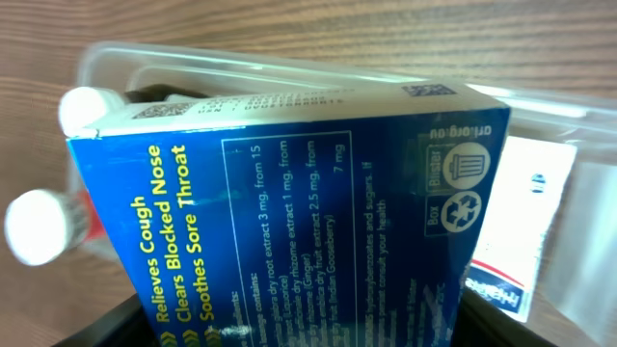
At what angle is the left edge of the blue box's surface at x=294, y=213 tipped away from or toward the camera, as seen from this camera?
3 degrees away from the camera
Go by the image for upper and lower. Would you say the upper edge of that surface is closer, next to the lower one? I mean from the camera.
Yes
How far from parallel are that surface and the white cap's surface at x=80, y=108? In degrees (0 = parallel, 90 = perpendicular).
24 degrees
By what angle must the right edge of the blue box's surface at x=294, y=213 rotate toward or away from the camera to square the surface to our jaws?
0 degrees
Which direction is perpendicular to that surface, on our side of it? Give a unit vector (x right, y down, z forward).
[0.00, 0.35, -0.94]
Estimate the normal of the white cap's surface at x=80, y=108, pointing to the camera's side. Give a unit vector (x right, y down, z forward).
[-0.26, 0.03, -0.97]
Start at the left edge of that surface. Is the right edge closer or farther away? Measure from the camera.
Closer
